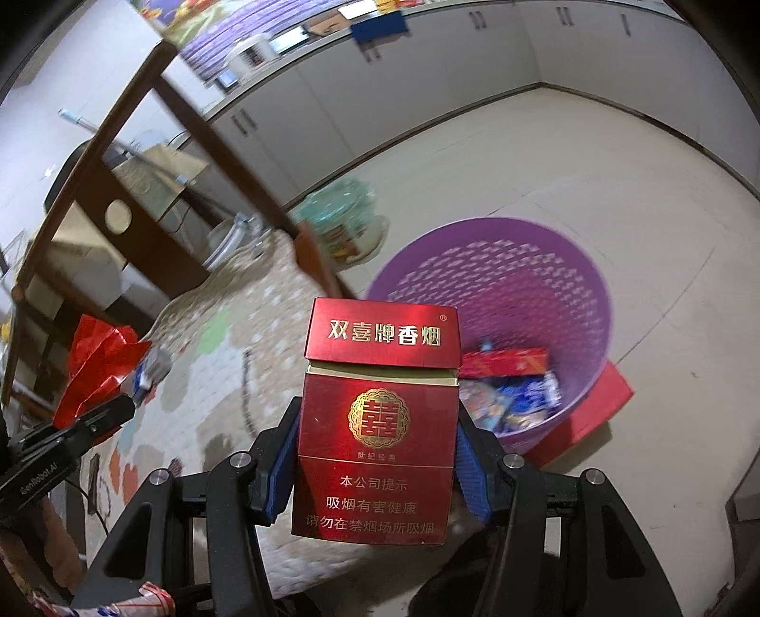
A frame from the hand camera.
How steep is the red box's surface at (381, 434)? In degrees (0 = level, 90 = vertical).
32 degrees.
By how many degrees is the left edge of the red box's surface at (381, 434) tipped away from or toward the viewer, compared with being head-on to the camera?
2 degrees toward the viewer.
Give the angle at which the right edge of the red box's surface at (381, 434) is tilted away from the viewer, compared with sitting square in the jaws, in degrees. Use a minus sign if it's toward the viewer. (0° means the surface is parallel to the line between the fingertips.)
1
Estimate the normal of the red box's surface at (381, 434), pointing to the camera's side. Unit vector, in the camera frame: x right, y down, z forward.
(0.03, -0.32, -0.95)
